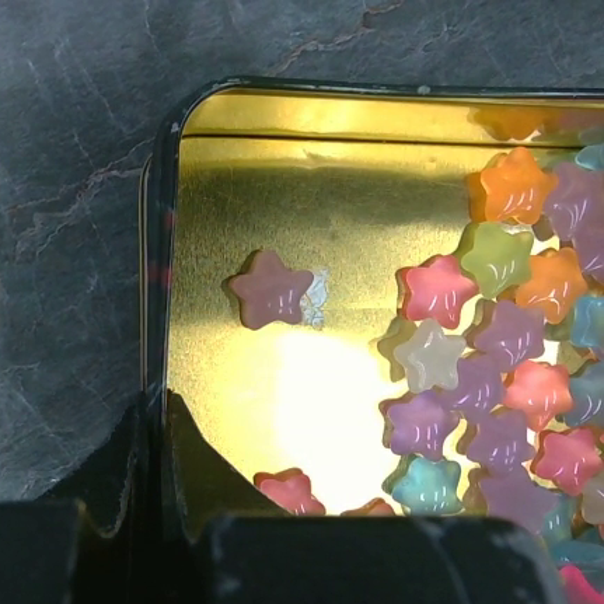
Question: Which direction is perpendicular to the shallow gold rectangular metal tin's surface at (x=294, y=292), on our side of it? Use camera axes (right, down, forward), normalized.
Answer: (0.27, 0.02, -0.96)

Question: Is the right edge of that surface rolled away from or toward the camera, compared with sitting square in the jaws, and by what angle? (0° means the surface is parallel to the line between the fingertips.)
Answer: 2° away from the camera

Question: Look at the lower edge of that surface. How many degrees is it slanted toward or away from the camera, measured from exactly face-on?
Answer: 0°

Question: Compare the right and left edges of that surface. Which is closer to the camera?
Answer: the left edge

